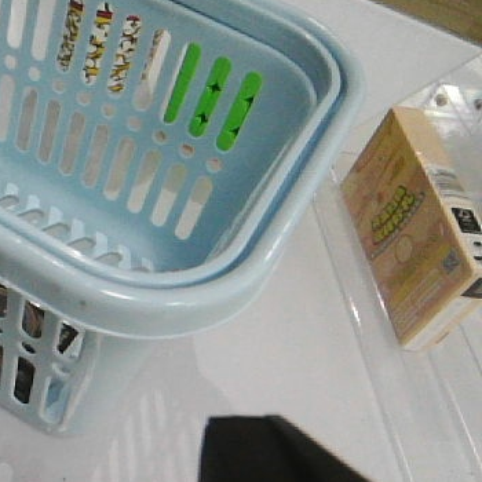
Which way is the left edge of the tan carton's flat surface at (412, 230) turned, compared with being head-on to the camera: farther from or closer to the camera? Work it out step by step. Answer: Normal (right, down, forward): x=-0.92, y=-0.10, z=-0.39
Result: farther from the camera
